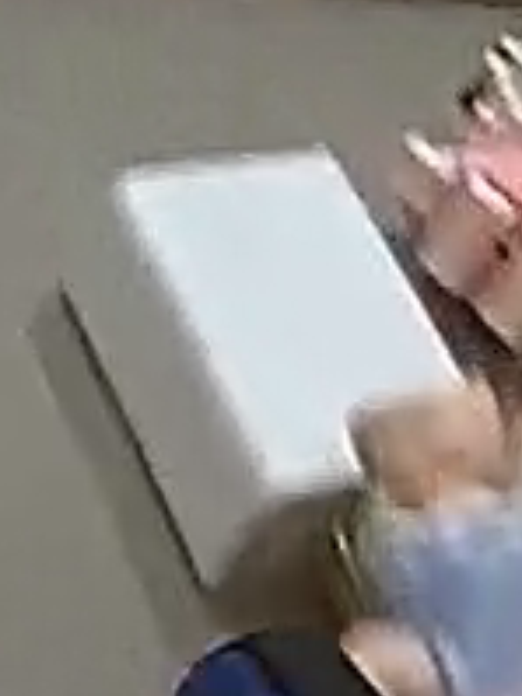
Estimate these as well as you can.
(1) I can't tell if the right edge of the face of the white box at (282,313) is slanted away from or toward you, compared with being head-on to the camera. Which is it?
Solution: away
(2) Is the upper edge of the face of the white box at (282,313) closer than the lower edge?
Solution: no
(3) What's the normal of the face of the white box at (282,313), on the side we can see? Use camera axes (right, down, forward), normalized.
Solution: (0.41, -0.61, -0.68)
